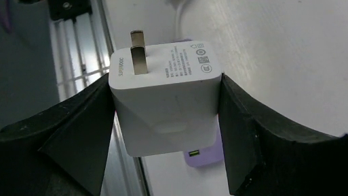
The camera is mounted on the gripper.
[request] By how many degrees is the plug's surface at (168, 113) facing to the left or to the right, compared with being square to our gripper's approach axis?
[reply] to the right by 7 degrees
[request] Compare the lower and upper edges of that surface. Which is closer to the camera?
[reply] the upper edge
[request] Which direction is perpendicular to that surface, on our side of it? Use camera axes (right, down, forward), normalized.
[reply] (0.10, 0.72, -0.68)
